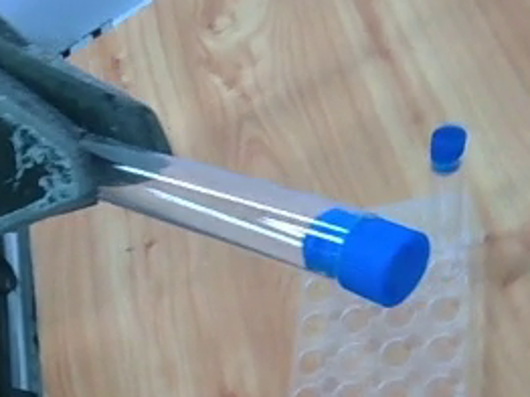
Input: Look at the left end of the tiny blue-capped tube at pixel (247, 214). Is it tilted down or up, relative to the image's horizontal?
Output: Up.
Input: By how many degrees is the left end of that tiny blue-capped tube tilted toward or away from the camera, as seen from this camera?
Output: 38° away from the camera.
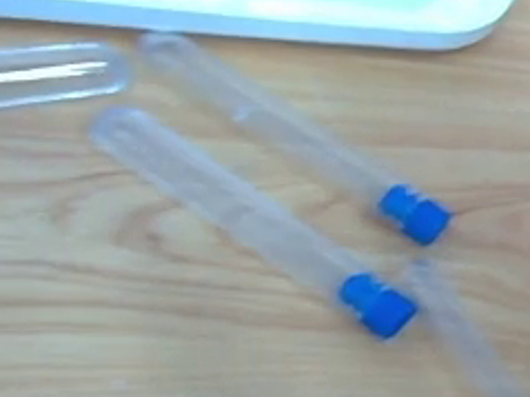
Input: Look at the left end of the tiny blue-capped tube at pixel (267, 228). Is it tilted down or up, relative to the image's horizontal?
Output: Up.
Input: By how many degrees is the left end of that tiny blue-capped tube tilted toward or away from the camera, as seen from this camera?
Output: 16° away from the camera.
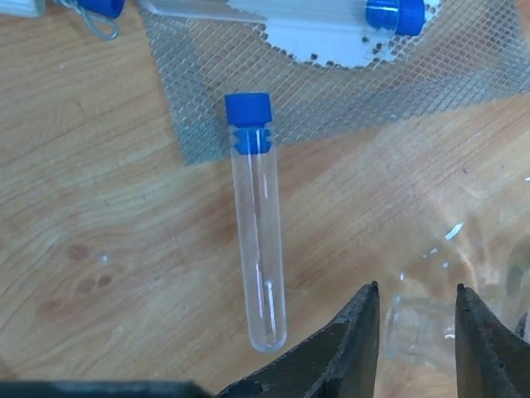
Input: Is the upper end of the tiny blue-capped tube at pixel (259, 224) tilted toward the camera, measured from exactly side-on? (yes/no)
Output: Yes.
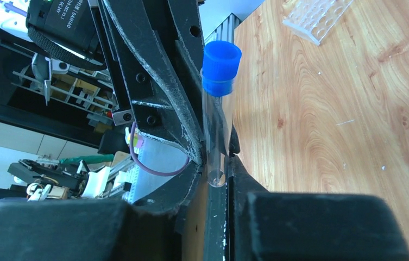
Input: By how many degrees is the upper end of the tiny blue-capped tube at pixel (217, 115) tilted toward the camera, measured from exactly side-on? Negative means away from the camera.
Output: 50
